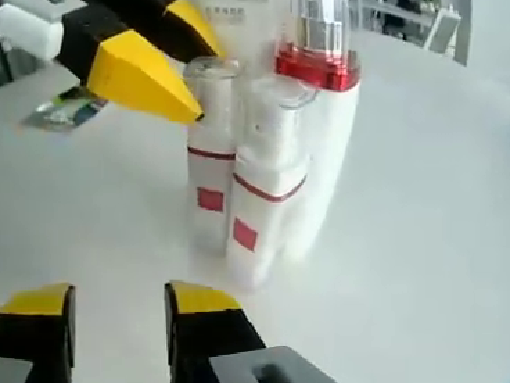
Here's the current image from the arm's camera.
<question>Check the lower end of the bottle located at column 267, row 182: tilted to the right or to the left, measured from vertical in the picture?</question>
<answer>To the left.</answer>
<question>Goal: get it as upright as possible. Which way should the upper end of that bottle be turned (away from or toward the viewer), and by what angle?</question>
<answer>Turn it 7° toward the viewer.</answer>
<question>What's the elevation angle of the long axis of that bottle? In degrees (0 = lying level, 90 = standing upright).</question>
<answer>83°.</answer>
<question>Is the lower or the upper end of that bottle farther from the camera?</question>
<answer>The lower end.</answer>
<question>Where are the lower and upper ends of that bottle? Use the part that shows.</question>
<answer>column 244, row 287 and column 278, row 75</answer>
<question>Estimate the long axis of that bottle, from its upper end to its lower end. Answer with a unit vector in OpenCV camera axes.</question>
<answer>(-0.12, 0.81, 0.57)</answer>
